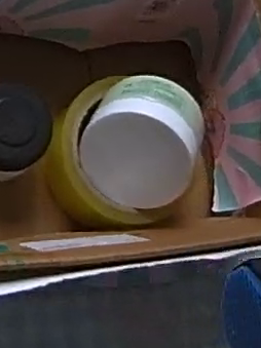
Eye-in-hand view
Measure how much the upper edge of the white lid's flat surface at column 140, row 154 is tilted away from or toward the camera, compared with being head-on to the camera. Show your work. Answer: Normal (right, down, forward): (-0.22, 0.54, -0.81)
Result: Toward the camera by 32°
